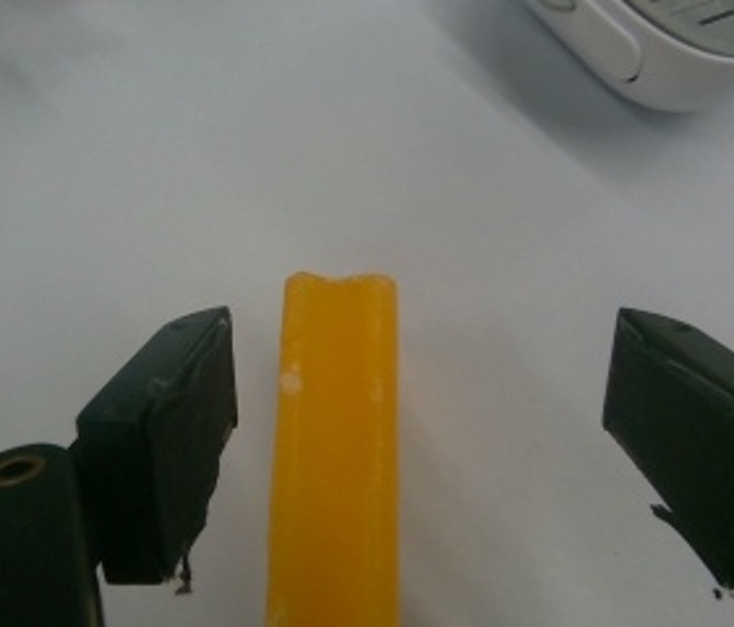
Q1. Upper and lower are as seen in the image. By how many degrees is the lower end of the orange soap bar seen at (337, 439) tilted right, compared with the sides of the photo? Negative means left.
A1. -2

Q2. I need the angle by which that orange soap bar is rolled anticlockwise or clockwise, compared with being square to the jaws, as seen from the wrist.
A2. 2 degrees clockwise

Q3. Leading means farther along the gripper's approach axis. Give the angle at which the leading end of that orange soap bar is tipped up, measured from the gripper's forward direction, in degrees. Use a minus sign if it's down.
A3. 53

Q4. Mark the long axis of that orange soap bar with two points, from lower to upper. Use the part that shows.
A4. (329, 626) and (344, 274)

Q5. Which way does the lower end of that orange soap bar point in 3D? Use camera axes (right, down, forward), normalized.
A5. (-0.03, 0.95, -0.32)

